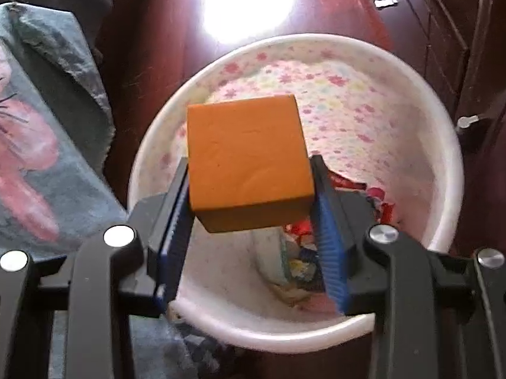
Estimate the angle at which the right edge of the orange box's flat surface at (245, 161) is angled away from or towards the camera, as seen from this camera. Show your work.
Normal (right, down, forward): (-0.06, -0.31, -0.95)
Result: 5° towards the camera
